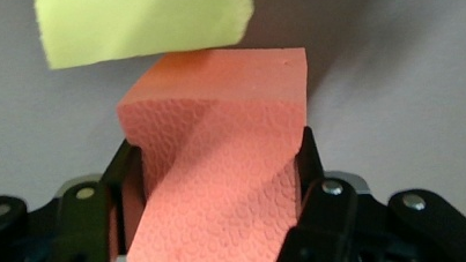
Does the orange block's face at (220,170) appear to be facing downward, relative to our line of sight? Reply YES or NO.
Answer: YES
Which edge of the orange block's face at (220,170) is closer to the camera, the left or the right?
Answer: Right
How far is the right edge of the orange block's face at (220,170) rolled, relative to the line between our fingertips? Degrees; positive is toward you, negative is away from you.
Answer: 5
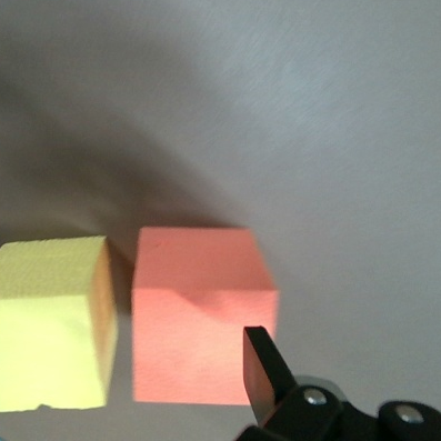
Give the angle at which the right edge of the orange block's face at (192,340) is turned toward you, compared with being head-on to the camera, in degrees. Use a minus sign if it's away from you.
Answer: -2
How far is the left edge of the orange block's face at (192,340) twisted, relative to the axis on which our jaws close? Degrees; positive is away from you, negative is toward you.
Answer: 4
